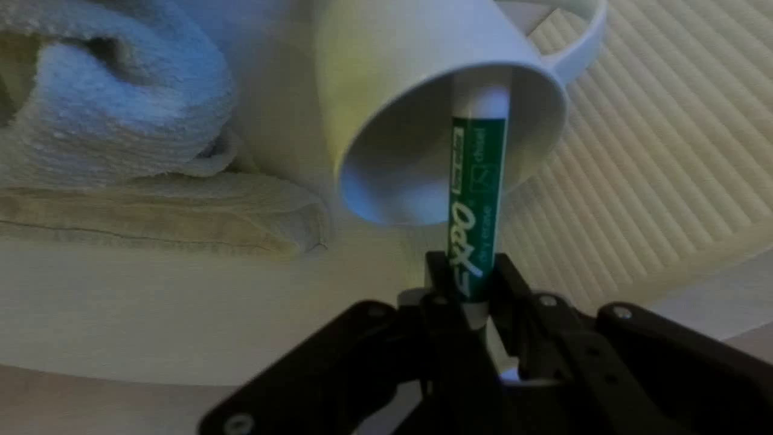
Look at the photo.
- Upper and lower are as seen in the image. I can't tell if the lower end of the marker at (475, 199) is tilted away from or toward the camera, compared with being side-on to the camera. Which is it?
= Away from the camera
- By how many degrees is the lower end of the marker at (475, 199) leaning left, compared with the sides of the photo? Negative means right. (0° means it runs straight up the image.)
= 3
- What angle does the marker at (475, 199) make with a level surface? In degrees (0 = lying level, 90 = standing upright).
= 27°
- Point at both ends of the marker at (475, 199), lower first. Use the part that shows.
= (467, 328) and (483, 66)
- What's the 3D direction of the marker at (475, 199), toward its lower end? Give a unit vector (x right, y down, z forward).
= (0.05, 0.86, 0.51)
